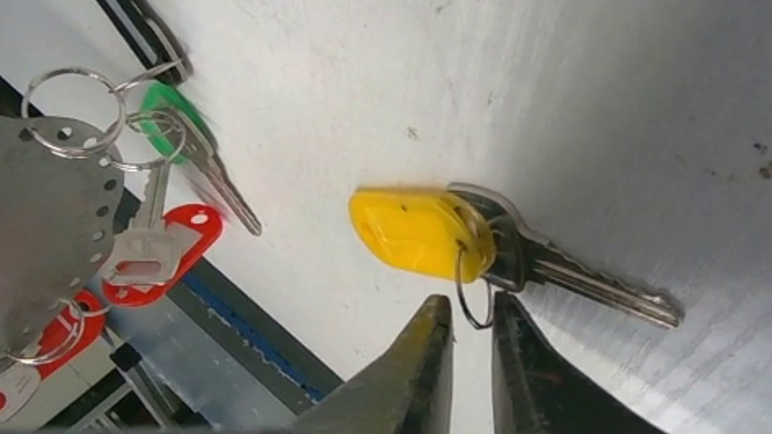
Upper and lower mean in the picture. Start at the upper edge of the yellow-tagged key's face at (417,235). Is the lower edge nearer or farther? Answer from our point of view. farther
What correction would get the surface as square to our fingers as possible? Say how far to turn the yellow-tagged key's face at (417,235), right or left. turn it 44° right
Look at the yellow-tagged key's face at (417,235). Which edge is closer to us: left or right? the right edge
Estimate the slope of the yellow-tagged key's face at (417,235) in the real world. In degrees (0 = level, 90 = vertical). 7°
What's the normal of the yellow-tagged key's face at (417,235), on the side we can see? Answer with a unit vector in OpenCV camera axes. [-0.76, 0.49, -0.43]
